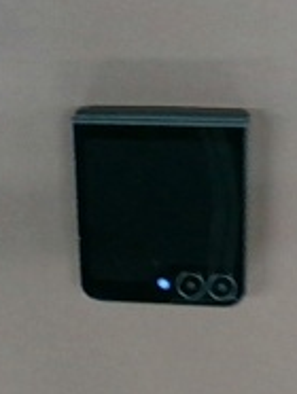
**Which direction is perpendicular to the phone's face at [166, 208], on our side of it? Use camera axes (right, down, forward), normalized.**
x=-0.14, y=0.36, z=-0.92

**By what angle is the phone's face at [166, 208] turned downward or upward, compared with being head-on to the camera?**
22° downward

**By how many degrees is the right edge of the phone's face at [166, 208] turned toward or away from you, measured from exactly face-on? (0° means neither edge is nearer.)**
7° toward me

